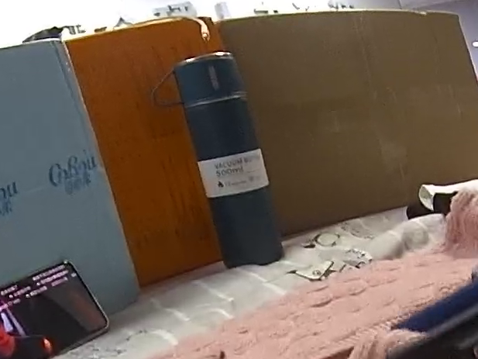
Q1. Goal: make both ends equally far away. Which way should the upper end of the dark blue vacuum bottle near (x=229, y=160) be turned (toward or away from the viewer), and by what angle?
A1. Turn it 2 degrees away from the viewer.

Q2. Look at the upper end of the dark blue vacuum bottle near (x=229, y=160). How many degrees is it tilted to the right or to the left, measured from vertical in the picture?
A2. 15 degrees left.

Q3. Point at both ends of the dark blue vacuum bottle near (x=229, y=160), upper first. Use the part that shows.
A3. (x=200, y=55) and (x=255, y=266)

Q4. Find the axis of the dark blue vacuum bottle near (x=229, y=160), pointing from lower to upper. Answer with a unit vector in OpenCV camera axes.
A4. x=-0.22, y=-0.97, z=-0.07

